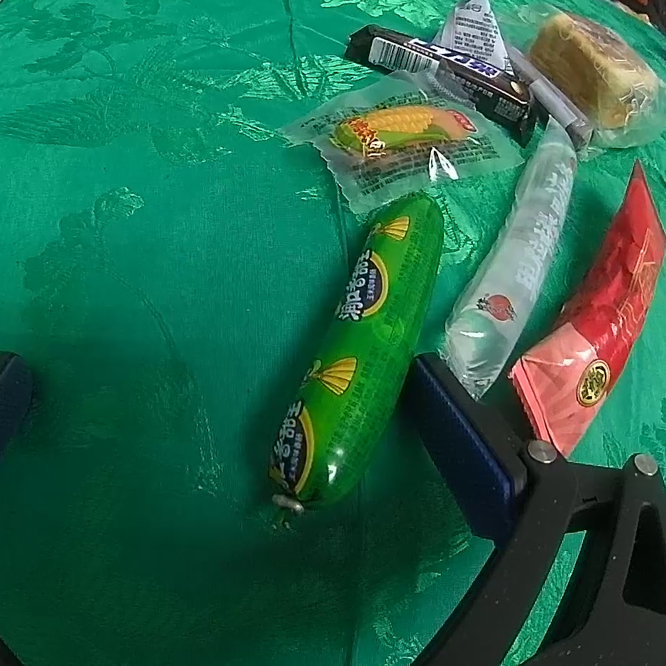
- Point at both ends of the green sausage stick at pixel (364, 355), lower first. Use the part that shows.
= (293, 513) and (417, 189)
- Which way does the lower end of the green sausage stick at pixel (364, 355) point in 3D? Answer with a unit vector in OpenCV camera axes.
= x=-0.34, y=0.82, z=-0.46
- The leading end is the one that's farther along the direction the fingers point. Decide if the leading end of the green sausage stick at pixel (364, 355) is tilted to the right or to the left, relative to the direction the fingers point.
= to the right
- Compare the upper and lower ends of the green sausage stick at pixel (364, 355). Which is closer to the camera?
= the lower end
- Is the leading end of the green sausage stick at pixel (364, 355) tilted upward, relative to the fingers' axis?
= yes
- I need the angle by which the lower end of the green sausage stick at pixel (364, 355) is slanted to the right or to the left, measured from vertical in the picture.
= 21° to the left
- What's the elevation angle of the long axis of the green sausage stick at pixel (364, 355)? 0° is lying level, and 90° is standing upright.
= 1°
